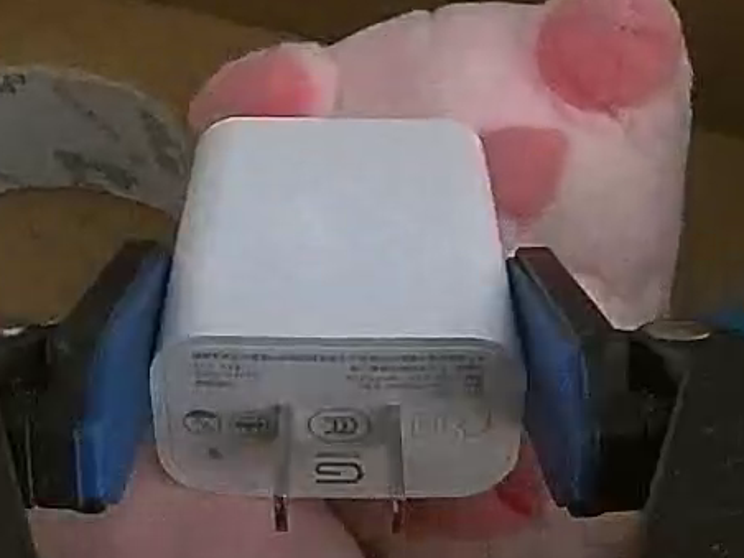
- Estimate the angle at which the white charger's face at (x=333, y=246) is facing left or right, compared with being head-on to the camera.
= 0 deg
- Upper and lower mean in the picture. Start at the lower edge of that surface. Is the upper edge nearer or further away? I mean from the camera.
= further away
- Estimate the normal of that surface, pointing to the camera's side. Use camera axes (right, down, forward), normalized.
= x=0.01, y=-0.77, z=-0.64
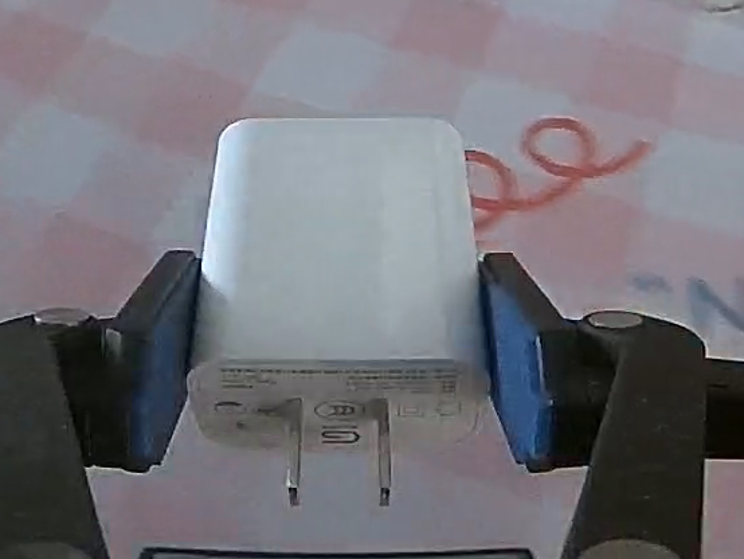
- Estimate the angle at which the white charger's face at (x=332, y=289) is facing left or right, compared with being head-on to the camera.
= 0 deg
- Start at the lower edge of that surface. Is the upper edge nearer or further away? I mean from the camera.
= further away
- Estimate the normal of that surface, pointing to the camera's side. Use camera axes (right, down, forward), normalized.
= x=0.03, y=-0.54, z=-0.84
